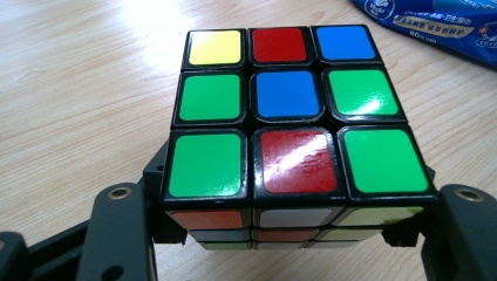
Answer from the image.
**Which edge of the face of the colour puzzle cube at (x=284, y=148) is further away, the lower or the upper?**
Upper

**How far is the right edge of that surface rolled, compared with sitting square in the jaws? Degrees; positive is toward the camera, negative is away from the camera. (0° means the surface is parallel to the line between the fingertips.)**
2

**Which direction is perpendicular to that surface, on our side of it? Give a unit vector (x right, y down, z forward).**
x=-0.03, y=-0.50, z=-0.87

